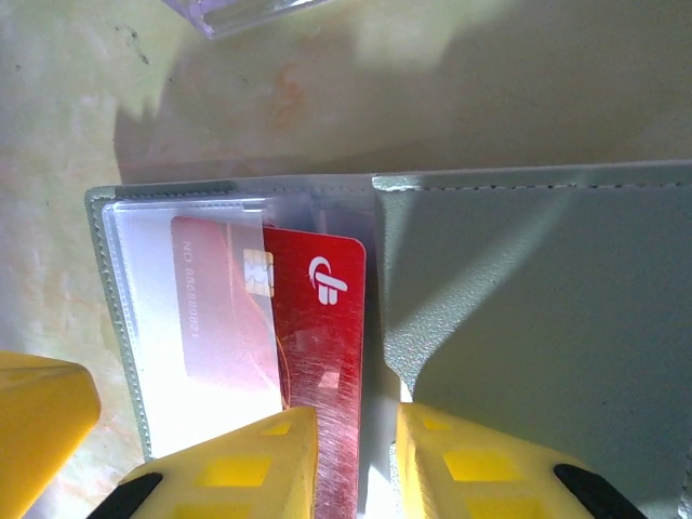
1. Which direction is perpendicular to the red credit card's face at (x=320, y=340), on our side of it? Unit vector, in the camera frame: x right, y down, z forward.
[-0.42, 0.24, -0.87]
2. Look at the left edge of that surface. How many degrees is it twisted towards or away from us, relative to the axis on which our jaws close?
24 degrees away
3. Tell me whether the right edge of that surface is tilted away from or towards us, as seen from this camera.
Towards
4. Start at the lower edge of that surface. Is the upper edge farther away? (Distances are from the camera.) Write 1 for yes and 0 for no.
0
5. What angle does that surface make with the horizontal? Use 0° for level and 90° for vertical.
3 degrees
